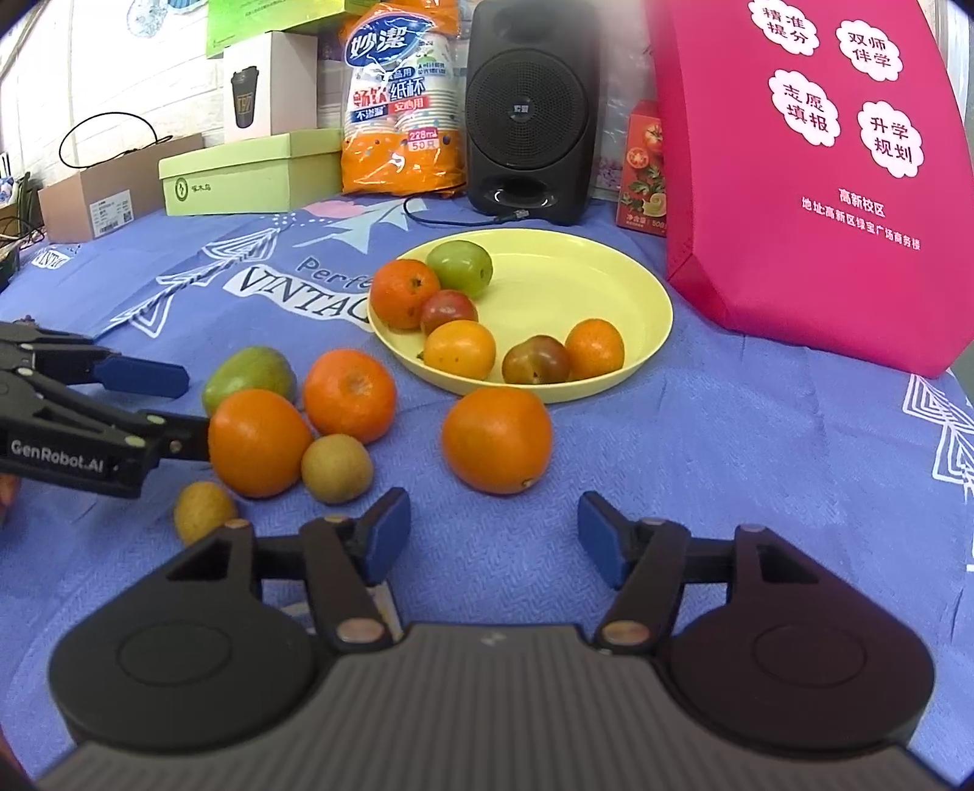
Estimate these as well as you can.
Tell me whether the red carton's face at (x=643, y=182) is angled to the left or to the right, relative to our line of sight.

Left.

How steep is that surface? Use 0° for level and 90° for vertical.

85°.

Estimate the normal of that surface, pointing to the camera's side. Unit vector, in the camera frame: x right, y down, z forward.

x=-0.47, y=0.50, z=-0.73

